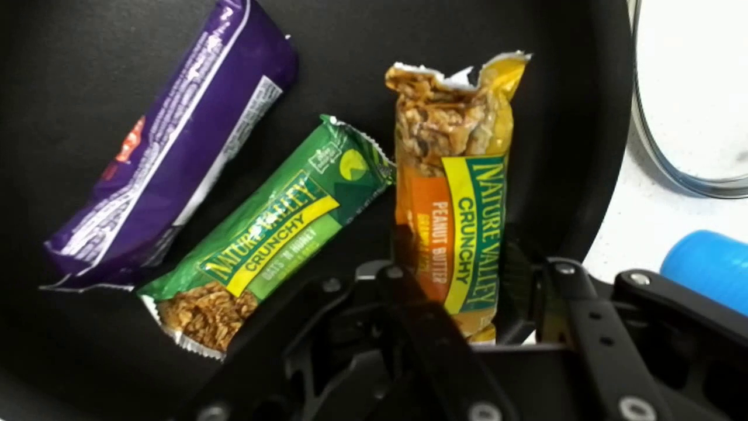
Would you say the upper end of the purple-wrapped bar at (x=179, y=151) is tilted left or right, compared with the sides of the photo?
Right

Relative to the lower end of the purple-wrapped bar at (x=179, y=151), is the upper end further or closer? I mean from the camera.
Closer

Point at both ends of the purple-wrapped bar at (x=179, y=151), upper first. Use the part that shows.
(x=274, y=17) and (x=73, y=300)

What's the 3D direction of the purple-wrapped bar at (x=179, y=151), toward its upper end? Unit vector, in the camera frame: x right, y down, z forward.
x=0.61, y=-0.78, z=-0.12

